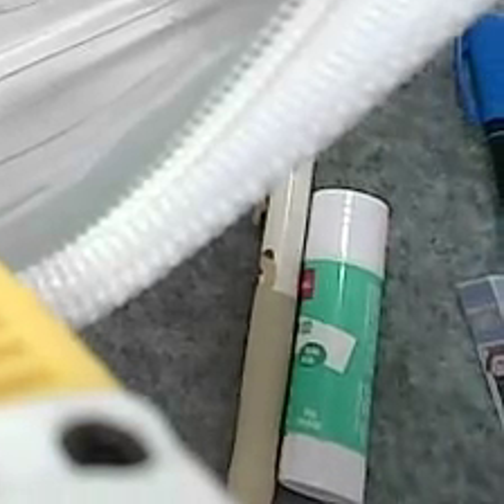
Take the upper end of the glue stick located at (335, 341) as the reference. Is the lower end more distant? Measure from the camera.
no

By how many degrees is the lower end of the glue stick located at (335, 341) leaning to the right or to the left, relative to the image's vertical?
6° left

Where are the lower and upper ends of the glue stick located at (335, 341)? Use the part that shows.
(318, 501) and (350, 189)

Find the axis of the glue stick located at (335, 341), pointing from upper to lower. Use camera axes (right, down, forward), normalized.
(-0.17, 0.94, -0.30)

